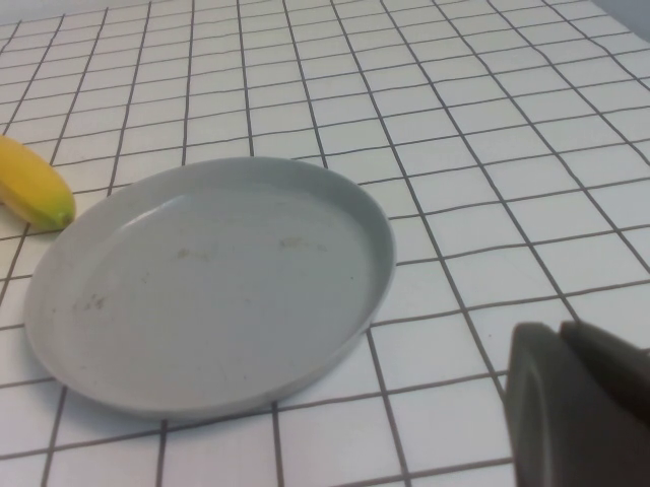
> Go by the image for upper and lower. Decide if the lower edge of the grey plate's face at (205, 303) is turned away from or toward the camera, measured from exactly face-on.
Toward the camera.
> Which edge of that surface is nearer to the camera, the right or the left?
The right edge.
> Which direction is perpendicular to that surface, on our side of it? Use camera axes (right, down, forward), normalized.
[-0.10, -0.75, -0.66]
